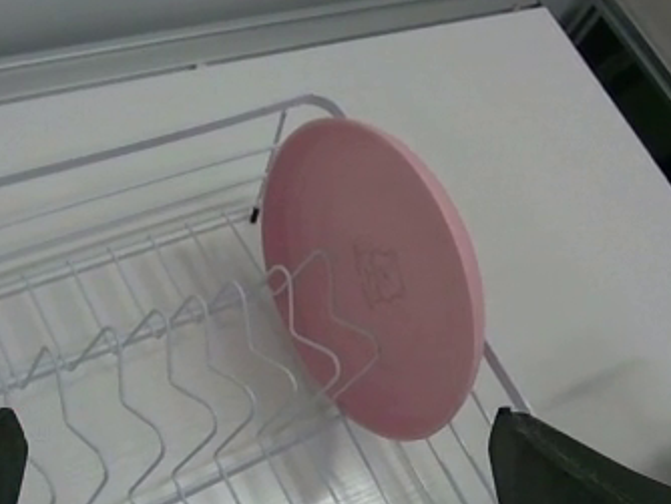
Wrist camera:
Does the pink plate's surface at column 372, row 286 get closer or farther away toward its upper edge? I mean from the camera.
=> closer
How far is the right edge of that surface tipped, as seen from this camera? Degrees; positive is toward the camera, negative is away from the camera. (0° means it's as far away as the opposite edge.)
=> 53
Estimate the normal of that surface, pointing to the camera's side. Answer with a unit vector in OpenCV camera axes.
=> x=-0.78, y=0.29, z=-0.55
